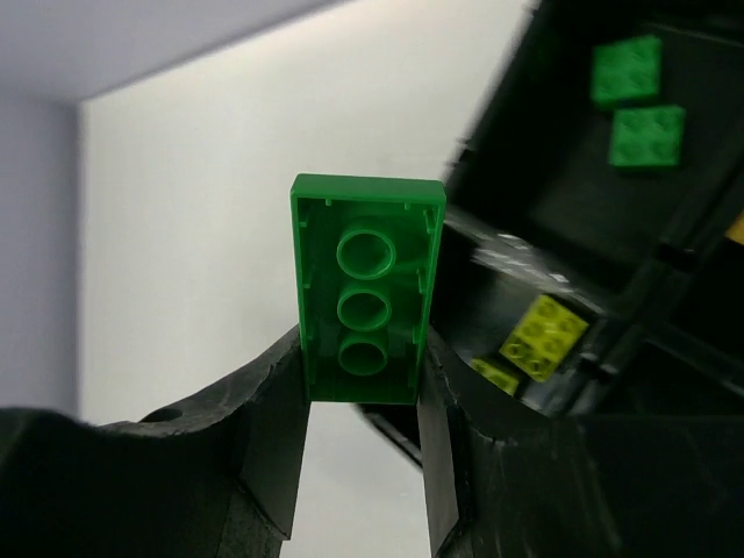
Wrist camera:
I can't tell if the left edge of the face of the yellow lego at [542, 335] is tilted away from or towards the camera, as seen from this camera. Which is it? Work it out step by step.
Normal (right, down, forward): (-0.66, 0.01, -0.75)
Result: Away from the camera

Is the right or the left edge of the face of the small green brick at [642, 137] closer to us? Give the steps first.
Normal (right, down, forward): (-0.65, 0.00, -0.76)
Result: The right edge

